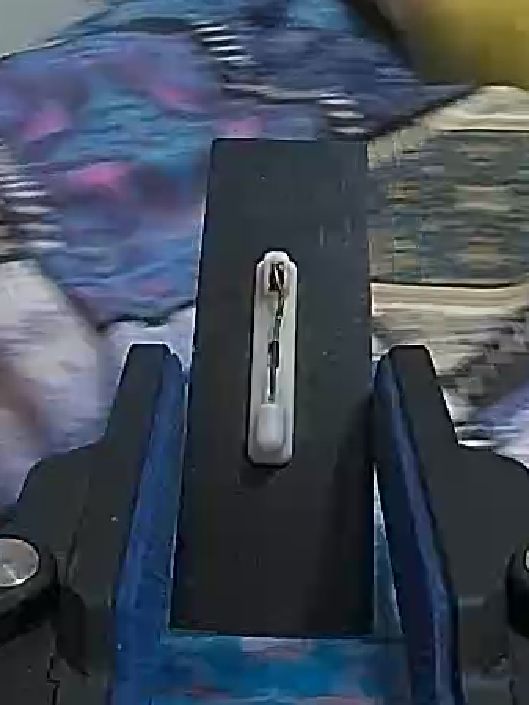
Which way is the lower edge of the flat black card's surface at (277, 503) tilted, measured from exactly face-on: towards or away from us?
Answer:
Towards
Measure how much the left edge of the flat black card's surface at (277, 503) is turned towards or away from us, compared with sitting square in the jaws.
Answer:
Towards by 2 deg
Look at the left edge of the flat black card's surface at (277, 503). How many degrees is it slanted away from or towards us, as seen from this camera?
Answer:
Towards by 3 deg
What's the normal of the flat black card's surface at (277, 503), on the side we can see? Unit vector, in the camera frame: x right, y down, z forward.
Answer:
(0.04, -0.44, -0.90)
